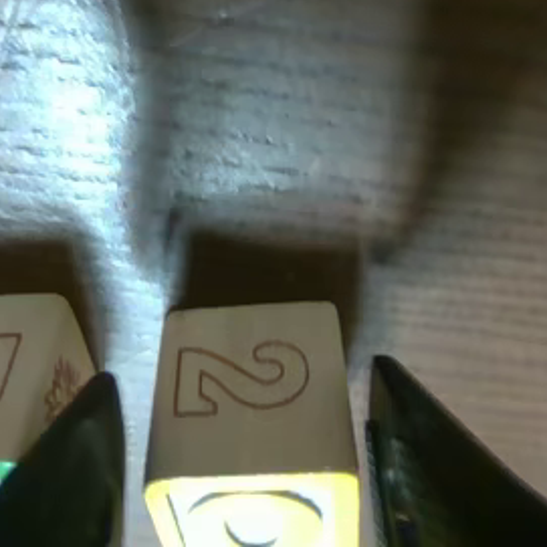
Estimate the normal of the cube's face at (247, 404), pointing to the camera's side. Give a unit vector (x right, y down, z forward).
[-0.03, -0.68, -0.74]
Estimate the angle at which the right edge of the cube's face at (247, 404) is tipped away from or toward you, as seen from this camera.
toward by 4 deg
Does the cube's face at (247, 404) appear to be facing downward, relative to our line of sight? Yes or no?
no
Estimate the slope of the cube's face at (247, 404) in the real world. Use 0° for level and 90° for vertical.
88 deg
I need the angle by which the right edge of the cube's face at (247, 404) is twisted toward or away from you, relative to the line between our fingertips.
toward by 5 deg
